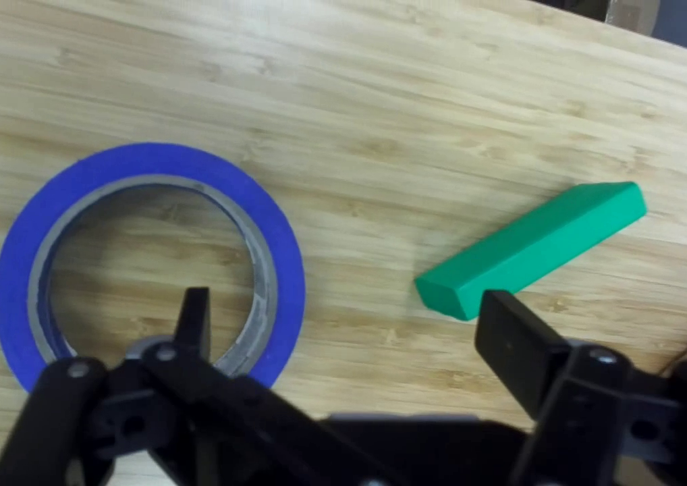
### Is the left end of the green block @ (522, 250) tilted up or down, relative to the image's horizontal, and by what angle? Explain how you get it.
Ends: left (425, 305); right (637, 185)
Result: down by 30 degrees

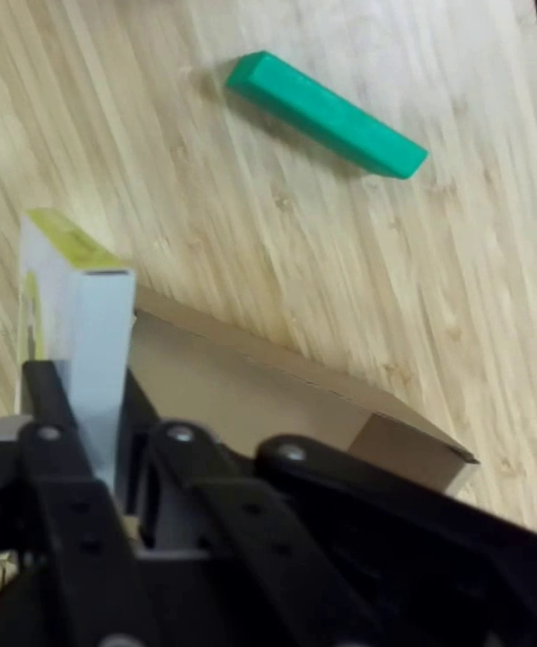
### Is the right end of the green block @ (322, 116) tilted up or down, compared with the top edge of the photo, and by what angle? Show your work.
Ends: right (414, 172); left (237, 63)
Result: down by 32 degrees

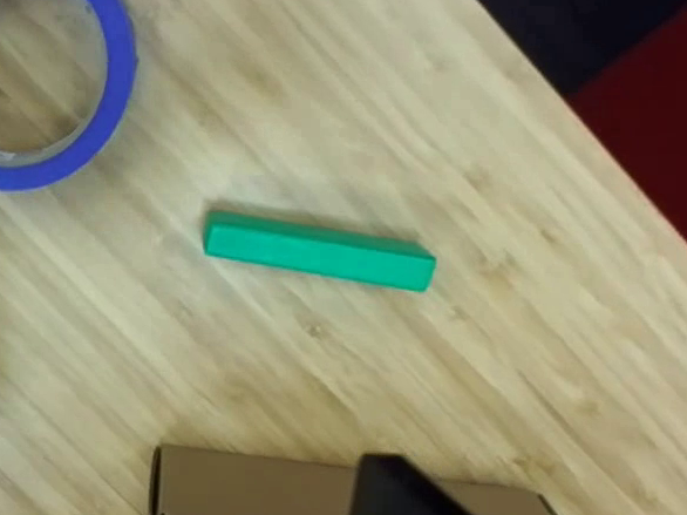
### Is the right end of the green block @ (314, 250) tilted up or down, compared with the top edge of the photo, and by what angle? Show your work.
Ends: right (433, 271); left (205, 231)
Result: down by 10 degrees

